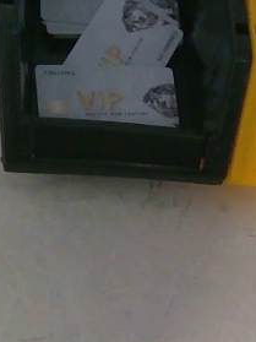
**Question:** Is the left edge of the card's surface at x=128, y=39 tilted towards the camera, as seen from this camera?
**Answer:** Yes

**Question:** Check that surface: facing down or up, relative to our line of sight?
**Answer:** Up

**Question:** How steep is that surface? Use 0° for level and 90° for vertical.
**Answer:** 5 deg

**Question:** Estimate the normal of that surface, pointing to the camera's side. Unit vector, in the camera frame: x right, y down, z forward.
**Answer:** (0.10, -0.43, -0.90)

